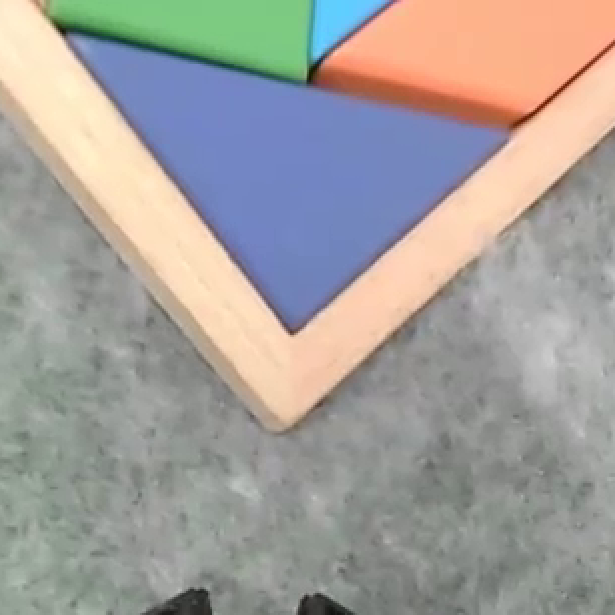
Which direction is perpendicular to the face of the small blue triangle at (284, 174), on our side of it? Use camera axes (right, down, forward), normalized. x=0.42, y=-0.15, z=-0.90
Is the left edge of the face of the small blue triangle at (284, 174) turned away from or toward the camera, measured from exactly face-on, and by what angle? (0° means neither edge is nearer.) 24° toward the camera
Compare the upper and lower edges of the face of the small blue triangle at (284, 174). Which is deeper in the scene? The upper edge
